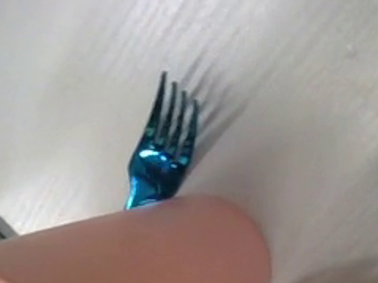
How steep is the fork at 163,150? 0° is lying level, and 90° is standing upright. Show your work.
Ends: upper 187,83; lower 141,214
Axis, lower to upper (right, down, forward): x=0.35, y=-0.89, z=-0.30
Up: x=-0.47, y=0.15, z=-0.87
Result: 2 degrees

